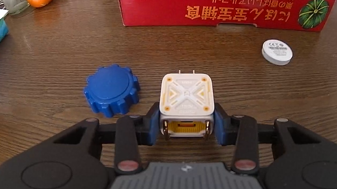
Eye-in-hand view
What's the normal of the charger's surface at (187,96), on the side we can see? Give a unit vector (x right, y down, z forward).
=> x=-0.08, y=-0.64, z=-0.76
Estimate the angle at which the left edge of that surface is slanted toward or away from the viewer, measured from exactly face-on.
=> 1° away from the viewer
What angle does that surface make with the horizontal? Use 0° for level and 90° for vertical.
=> 5°
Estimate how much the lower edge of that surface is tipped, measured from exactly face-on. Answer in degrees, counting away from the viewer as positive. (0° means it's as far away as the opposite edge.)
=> -39
